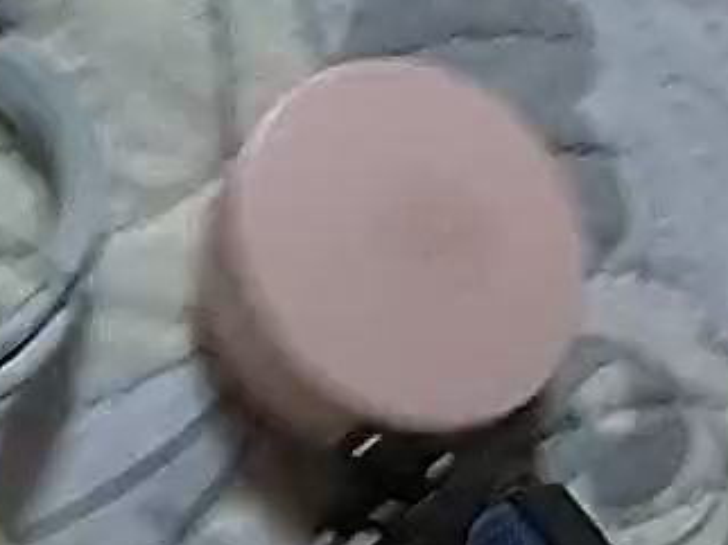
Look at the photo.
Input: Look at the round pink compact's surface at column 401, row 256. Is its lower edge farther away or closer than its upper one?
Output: Closer
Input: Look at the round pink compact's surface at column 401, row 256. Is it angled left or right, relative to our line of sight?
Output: Right
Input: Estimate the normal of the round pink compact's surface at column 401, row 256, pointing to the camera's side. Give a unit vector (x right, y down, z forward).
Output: (0.40, -0.34, -0.85)
